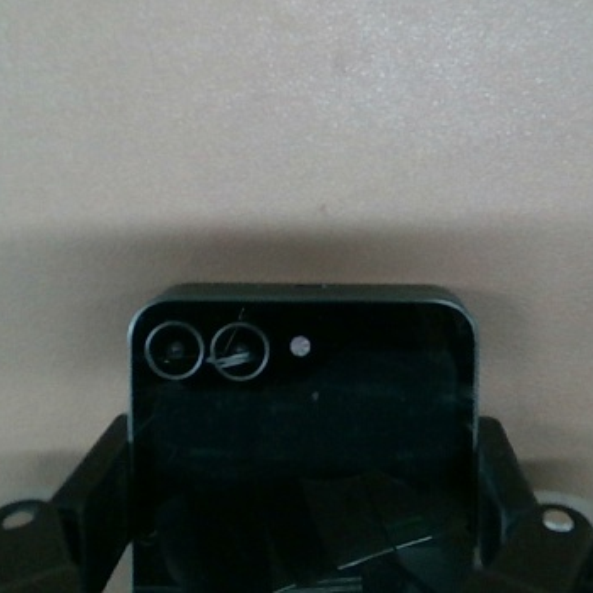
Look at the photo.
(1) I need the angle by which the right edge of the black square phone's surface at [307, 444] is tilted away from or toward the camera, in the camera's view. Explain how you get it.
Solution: Normal (right, down, forward): x=-0.06, y=0.18, z=-0.98
Result: toward the camera by 2°
